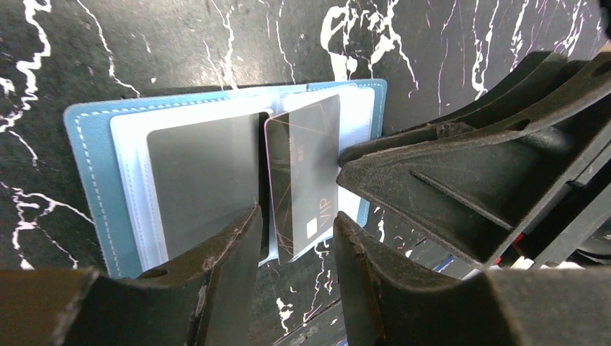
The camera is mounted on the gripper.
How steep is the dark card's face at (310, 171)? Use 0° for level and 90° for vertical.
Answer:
11°
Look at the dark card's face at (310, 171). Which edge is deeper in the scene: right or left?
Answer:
The right edge
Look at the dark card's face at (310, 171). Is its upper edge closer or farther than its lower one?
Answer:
Closer
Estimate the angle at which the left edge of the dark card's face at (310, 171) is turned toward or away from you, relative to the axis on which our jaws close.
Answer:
45° toward me
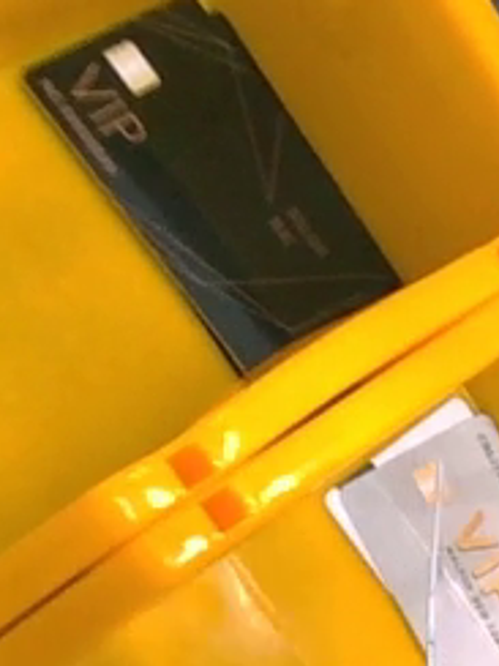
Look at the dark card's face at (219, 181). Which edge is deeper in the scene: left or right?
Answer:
The right edge
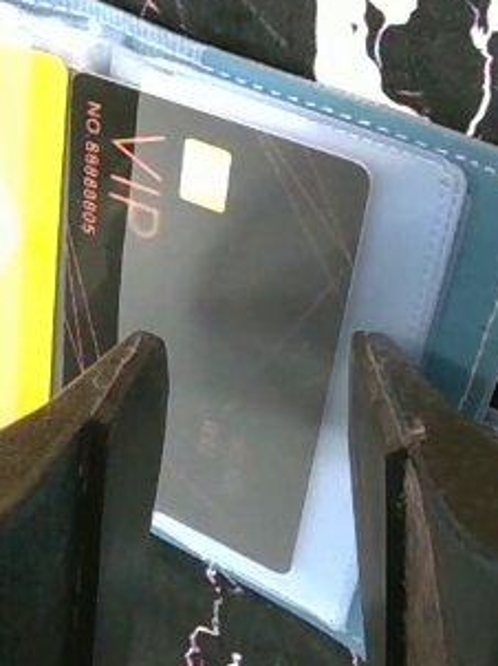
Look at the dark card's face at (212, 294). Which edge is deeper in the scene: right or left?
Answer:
The left edge
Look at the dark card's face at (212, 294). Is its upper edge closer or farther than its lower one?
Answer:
Closer
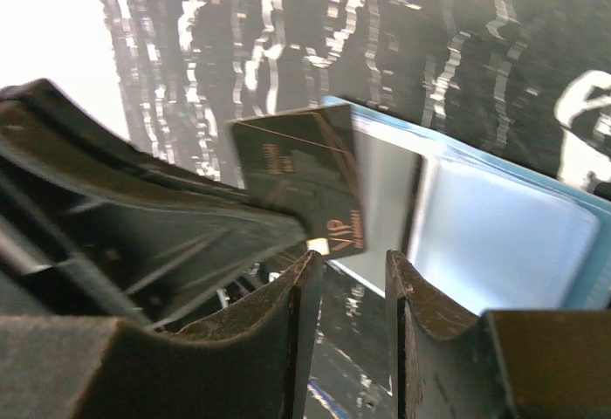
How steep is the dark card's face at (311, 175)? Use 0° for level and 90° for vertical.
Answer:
60°
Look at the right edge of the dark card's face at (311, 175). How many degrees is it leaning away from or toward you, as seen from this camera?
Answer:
8° away from me
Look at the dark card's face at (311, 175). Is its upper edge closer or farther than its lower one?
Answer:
Closer
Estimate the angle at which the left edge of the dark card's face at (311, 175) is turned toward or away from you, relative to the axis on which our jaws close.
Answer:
14° toward me
